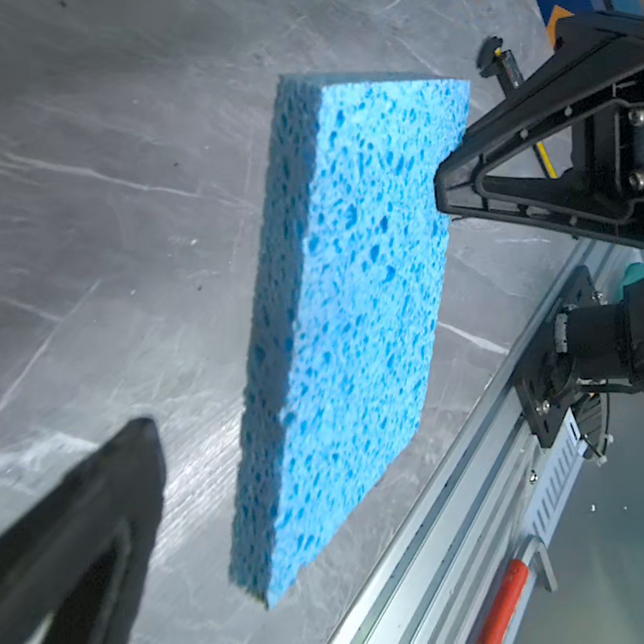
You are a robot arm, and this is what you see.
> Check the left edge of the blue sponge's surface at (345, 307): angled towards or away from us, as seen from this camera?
towards
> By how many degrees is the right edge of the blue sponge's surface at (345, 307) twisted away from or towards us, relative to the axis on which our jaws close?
59° away
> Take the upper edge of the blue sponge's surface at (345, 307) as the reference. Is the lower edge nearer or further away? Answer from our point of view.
further away
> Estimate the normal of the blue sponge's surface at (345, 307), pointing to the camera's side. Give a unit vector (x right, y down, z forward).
[0.77, 0.37, -0.53]
